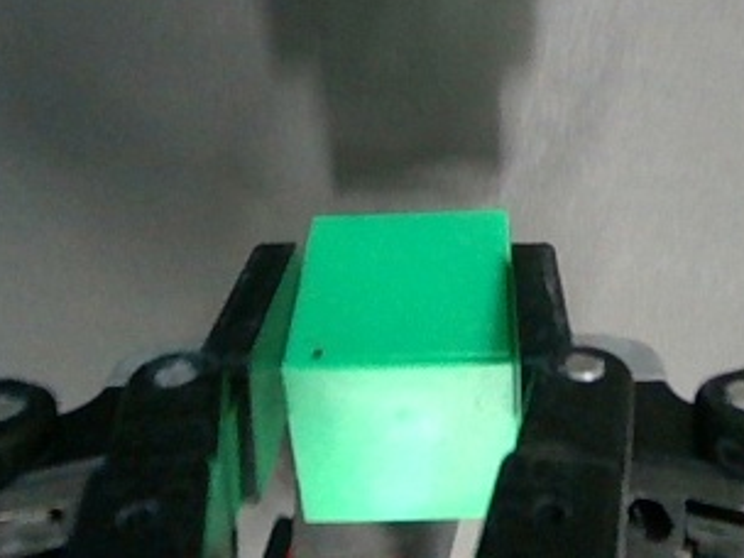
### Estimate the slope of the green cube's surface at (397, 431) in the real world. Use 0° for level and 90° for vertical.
10°.

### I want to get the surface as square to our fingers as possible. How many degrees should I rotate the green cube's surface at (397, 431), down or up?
Turn it 15° up.

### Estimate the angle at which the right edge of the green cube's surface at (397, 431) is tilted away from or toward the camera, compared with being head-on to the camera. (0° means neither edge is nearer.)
5° toward the camera.

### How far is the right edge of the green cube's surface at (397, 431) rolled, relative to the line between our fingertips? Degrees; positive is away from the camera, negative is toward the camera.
-1

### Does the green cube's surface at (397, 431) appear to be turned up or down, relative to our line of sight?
Down.

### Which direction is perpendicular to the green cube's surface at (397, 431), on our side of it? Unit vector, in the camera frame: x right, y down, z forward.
x=-0.10, y=0.60, z=-0.79

